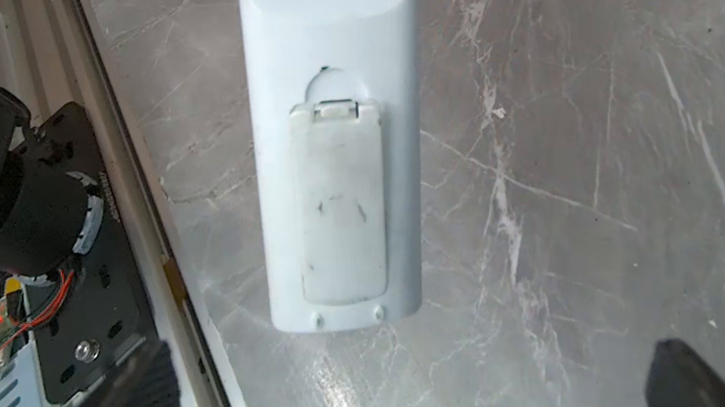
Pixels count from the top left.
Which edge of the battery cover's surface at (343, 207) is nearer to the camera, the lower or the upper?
upper
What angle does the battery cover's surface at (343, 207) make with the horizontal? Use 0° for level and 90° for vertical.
54 deg
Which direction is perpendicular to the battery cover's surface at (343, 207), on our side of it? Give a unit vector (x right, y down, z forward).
[0.02, 0.50, -0.87]
